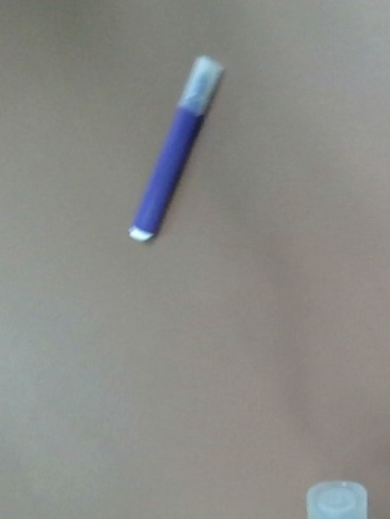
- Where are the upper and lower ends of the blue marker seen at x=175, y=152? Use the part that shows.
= x=214, y=60 and x=138, y=240
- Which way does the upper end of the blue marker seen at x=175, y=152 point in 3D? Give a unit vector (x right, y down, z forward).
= [0.40, -0.89, -0.22]
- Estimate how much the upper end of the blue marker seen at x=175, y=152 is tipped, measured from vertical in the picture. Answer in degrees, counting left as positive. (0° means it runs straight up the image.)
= -23
